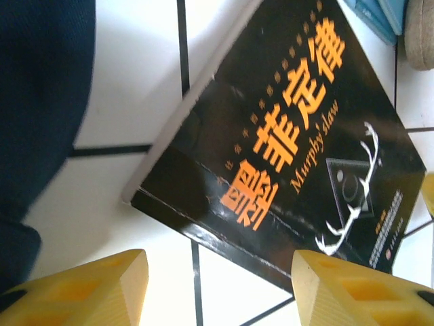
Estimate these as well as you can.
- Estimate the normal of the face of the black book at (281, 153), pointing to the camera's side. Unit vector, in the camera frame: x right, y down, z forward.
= x=0.54, y=0.08, z=-0.84
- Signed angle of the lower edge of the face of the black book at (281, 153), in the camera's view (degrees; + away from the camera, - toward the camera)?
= 5
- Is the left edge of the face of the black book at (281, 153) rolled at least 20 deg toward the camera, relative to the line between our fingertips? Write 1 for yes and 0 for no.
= 1
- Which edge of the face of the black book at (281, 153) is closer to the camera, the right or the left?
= the left edge
